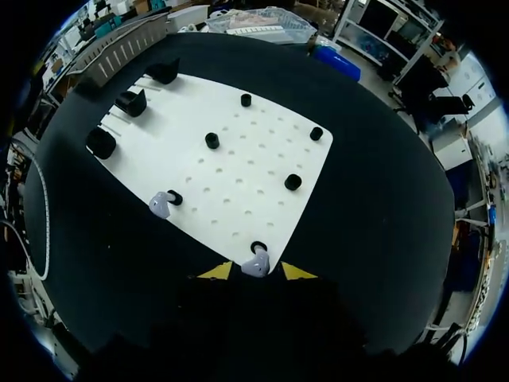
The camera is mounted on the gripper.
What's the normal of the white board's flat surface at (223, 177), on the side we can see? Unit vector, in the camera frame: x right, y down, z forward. [0.05, -0.26, -0.97]
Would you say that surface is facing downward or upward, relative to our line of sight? upward
